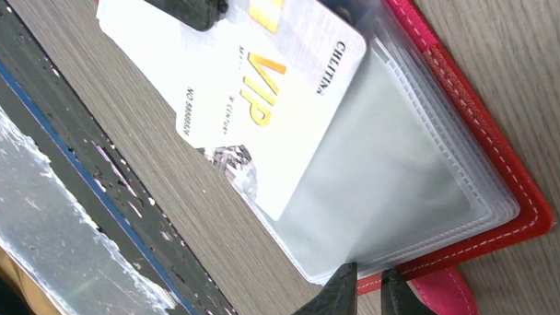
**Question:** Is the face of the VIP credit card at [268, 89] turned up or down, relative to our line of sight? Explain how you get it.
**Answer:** Normal (right, down, forward): [-0.70, 0.37, -0.61]
Result: Down

